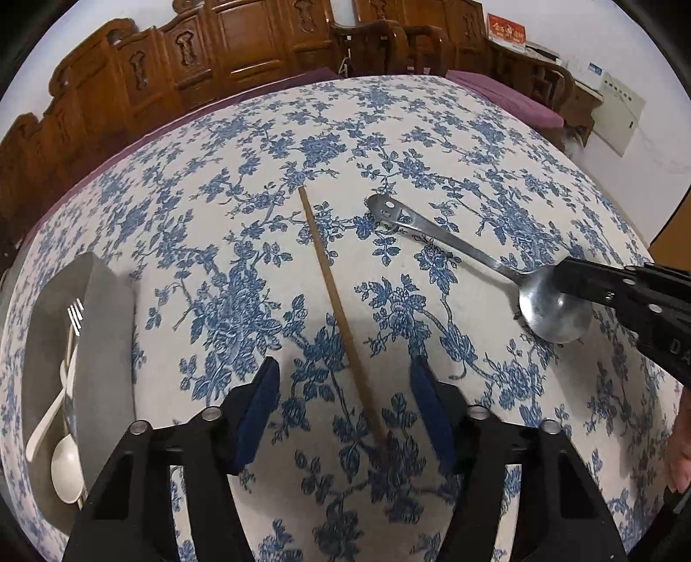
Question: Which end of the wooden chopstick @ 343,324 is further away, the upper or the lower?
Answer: the upper end

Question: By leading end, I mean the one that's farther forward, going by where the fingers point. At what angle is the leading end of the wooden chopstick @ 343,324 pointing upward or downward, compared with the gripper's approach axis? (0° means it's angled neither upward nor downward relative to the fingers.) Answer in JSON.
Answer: {"direction": "up", "degrees": 44}

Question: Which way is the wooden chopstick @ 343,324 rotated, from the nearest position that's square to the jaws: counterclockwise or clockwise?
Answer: CCW

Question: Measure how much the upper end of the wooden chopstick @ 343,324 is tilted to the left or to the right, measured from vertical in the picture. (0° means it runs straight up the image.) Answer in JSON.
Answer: {"direction": "left", "degrees": 17}

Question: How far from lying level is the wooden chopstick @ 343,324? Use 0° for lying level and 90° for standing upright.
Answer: 0°

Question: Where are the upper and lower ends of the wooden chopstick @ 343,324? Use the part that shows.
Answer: 300,186 and 387,461

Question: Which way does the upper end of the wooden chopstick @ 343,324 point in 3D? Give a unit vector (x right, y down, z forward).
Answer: x=-0.28, y=-0.80, z=0.52

